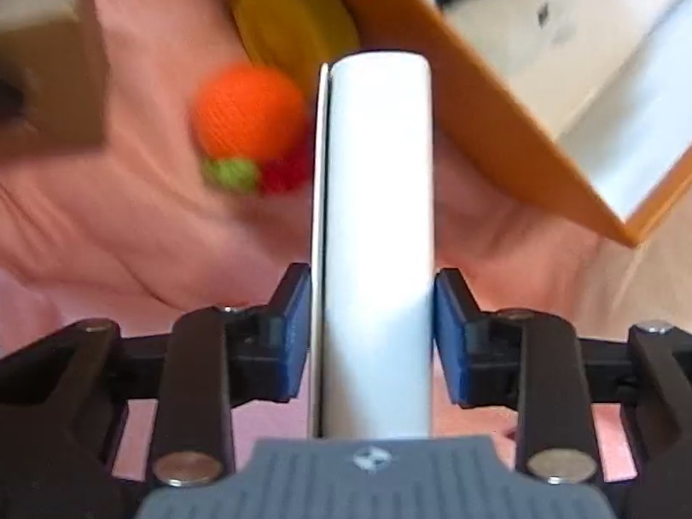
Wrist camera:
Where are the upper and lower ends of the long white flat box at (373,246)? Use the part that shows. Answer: (384,50) and (362,441)
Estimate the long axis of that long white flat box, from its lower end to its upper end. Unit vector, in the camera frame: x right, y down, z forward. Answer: x=0.07, y=-0.98, z=0.18
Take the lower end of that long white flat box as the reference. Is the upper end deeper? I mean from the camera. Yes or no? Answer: yes
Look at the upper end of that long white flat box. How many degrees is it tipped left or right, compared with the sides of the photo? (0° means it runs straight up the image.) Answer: 3° right
